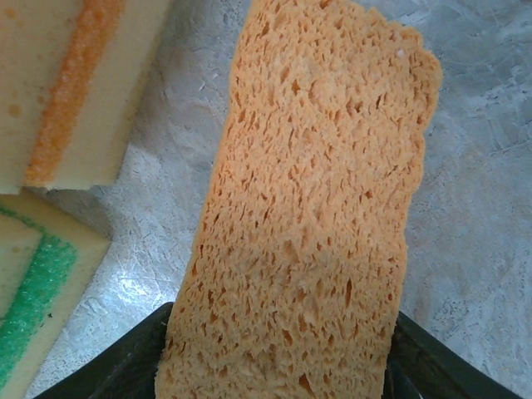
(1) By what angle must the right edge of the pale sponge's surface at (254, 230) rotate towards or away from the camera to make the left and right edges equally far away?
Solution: turn it away from the camera by 3 degrees
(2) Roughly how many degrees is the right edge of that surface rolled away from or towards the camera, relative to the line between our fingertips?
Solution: 0 degrees
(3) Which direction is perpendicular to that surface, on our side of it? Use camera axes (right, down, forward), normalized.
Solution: x=-0.02, y=0.00, z=-1.00
